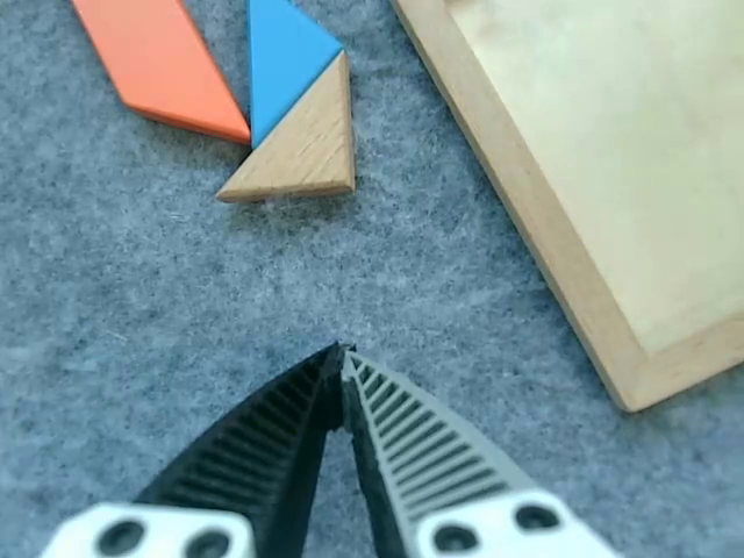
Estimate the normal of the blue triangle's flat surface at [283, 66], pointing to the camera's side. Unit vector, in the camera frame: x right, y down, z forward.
x=-0.10, y=-0.07, z=-0.99
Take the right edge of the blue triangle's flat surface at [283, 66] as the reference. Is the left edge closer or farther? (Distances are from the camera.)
Farther.
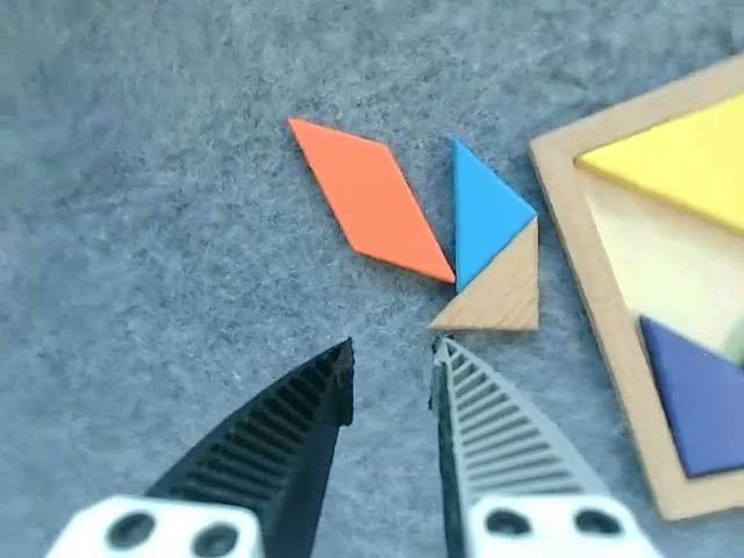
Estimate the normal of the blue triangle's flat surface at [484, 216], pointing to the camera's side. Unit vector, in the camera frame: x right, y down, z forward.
x=-0.16, y=0.04, z=-0.99
